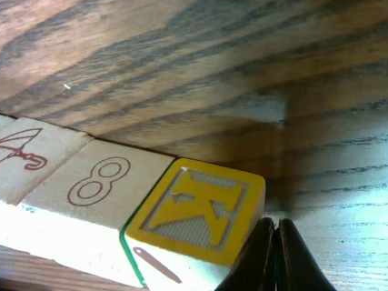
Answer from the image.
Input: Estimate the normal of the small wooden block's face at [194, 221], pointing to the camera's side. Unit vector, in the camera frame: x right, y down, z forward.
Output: (-0.13, -0.71, -0.70)
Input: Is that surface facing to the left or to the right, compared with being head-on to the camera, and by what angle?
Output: to the left by 9°
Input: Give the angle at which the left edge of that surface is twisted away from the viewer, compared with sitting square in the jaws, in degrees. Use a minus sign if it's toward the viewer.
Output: -3
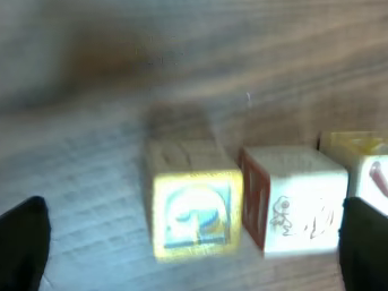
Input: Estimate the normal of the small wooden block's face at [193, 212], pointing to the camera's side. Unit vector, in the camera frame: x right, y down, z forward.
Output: (0.21, 0.33, -0.92)
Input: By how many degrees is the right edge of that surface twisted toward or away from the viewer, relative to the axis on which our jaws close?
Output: away from the viewer by 12°
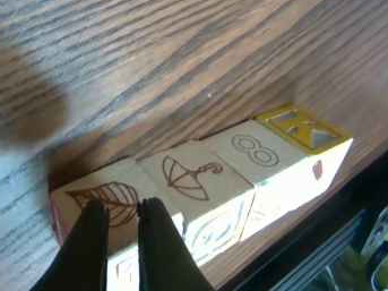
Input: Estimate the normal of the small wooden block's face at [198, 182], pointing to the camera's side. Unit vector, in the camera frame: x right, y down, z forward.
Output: (0.24, -0.71, -0.66)
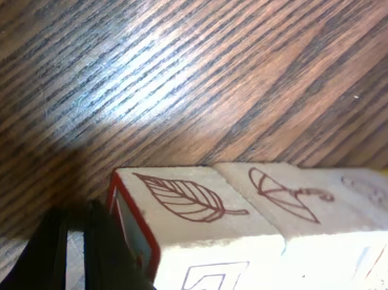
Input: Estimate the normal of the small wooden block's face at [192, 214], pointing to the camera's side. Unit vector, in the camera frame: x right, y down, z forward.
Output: (0.25, -0.89, -0.39)
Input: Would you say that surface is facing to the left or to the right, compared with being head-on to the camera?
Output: to the right
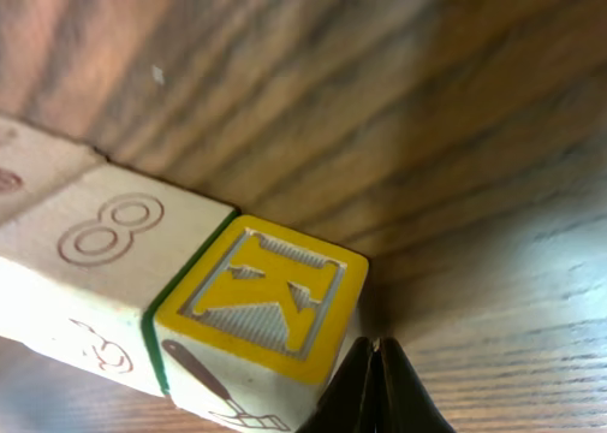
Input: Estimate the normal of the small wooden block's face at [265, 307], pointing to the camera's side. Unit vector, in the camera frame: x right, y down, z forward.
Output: (0.09, -0.66, -0.74)
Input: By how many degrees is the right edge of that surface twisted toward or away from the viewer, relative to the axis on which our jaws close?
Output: away from the viewer by 13°
